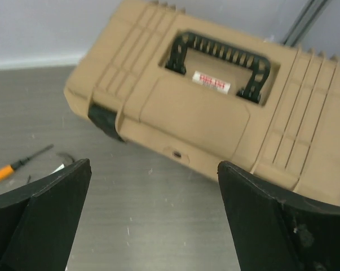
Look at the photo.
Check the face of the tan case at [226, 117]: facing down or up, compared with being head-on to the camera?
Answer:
Up
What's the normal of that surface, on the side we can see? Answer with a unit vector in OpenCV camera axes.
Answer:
(-0.03, -0.30, -0.95)
